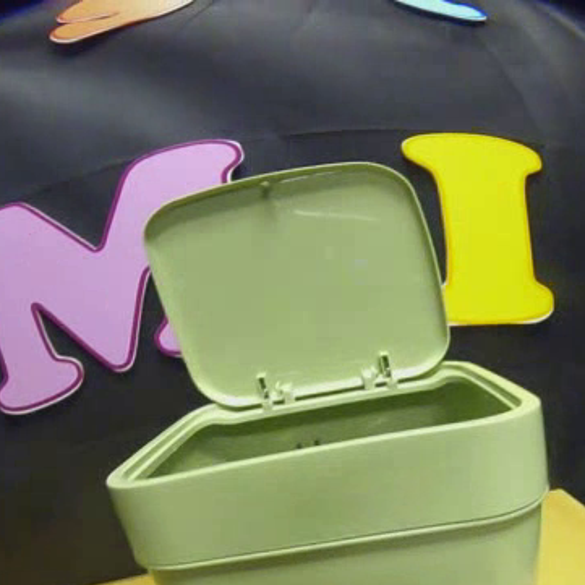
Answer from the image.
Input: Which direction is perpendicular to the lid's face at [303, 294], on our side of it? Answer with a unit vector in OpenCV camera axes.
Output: (-0.08, -0.03, -1.00)
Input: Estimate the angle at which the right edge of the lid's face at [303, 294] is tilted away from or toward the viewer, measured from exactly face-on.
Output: 3° toward the viewer
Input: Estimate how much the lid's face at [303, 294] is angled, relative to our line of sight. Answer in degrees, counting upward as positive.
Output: 2
